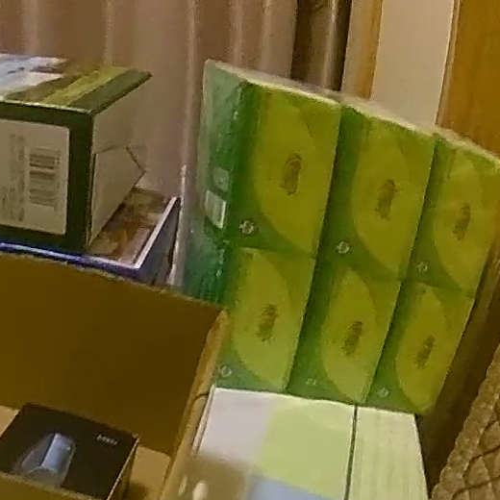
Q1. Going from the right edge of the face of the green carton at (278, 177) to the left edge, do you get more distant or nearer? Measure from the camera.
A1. nearer

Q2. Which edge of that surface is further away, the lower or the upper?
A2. the lower edge

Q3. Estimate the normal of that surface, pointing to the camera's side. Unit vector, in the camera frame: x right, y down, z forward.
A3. [0.27, 0.35, -0.90]

